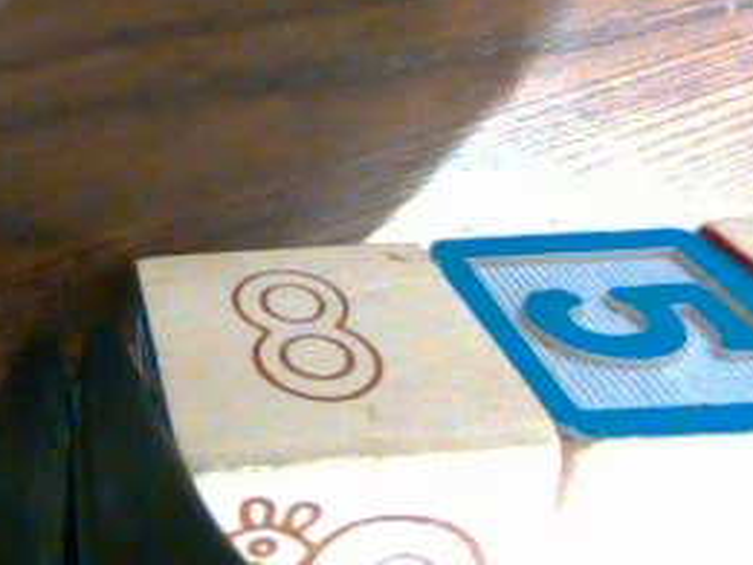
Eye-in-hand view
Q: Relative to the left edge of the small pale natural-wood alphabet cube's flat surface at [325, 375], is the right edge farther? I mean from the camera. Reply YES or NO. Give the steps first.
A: Normal (right, down, forward): [0.14, -0.81, -0.57]
Result: YES
